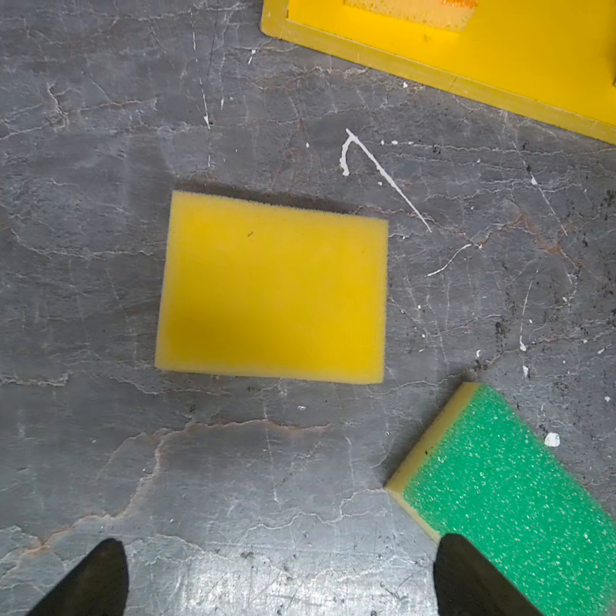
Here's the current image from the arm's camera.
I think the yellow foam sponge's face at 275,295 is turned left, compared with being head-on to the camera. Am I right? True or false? false
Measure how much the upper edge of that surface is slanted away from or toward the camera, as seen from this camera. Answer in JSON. {"direction": "away", "degrees": 12}
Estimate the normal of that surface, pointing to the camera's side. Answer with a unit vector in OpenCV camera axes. [0.26, -0.17, -0.95]
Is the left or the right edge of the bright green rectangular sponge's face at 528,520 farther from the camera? right
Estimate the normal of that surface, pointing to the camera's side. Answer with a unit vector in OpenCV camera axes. [0.24, -0.18, -0.95]
